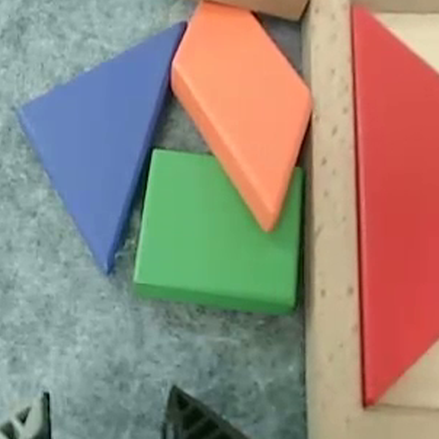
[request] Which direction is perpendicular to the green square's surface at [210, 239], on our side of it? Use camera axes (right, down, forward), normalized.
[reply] (0.14, -0.39, -0.91)
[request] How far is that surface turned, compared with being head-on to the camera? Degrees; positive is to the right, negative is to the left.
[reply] 8
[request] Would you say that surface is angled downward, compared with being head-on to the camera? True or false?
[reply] false
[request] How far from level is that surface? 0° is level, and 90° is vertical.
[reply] 4°
